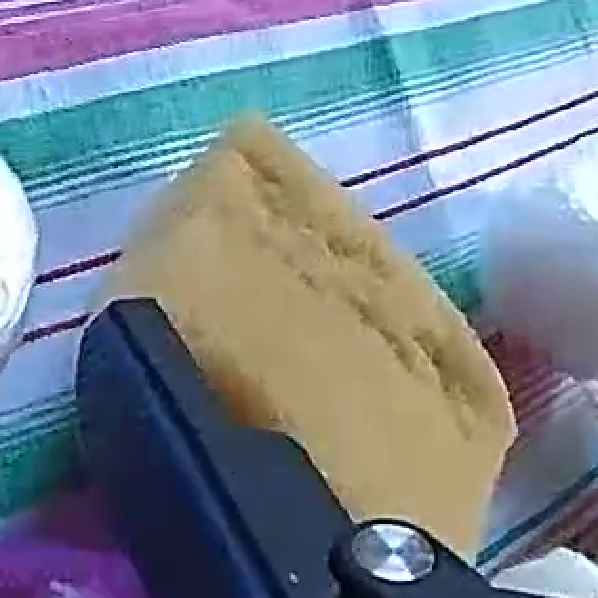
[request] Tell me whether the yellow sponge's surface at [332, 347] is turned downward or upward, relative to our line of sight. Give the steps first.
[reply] Normal (right, down, forward): [0.64, -0.36, -0.68]
Result: up
